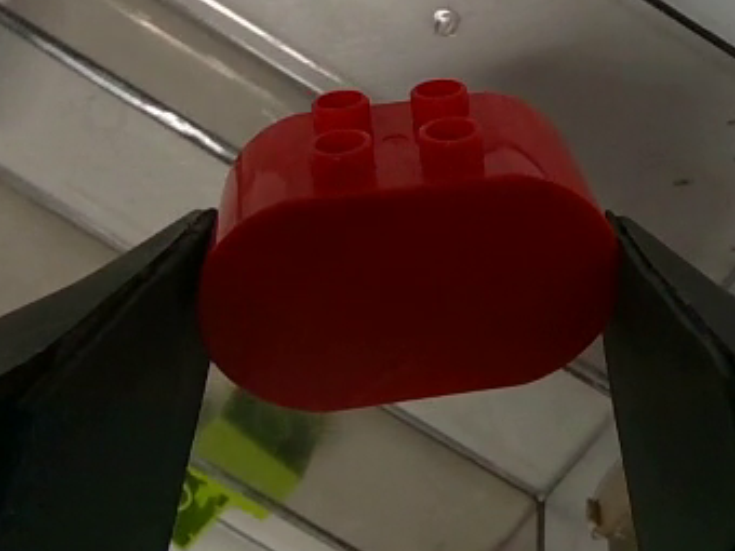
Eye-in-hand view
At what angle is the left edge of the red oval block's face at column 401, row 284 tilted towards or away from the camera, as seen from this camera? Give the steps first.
Normal (right, down, forward): x=0.03, y=0.55, z=-0.83
Result: towards by 5°
